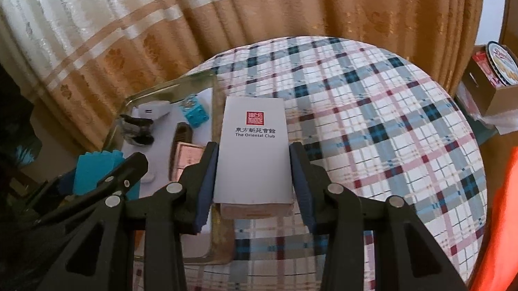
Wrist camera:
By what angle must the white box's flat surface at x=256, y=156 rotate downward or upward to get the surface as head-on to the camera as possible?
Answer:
turn it 30 degrees downward
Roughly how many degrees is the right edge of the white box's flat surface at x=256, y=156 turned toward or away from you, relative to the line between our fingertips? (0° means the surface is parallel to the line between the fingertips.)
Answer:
2 degrees away from me
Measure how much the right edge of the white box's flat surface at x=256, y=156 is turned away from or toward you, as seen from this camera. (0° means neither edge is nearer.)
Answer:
3 degrees away from me
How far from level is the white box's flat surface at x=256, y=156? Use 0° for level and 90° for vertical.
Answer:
22 degrees
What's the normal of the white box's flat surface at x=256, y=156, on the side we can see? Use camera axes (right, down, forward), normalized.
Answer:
x=0.06, y=-0.54, z=-0.84
